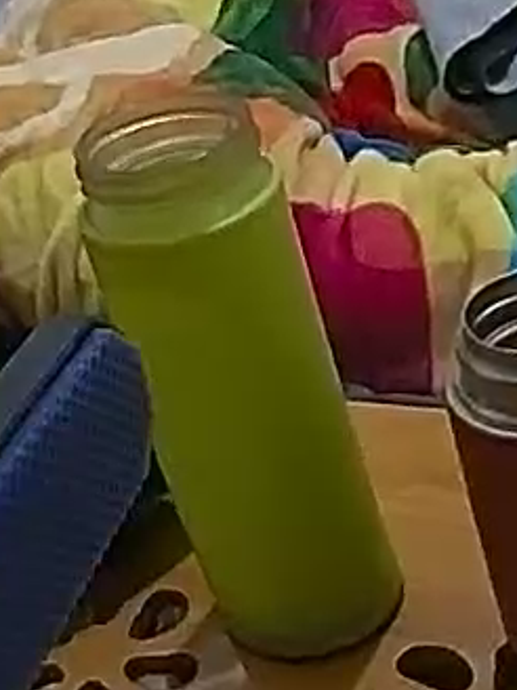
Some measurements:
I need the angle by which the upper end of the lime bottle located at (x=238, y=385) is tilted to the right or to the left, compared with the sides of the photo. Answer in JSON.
{"direction": "left", "degrees": 17}

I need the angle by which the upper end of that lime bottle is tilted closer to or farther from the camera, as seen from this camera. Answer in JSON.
{"direction": "closer", "degrees": 32}

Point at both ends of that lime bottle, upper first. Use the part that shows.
(x=163, y=108) and (x=330, y=656)

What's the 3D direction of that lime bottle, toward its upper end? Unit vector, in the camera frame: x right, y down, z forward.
[-0.22, -0.84, -0.49]

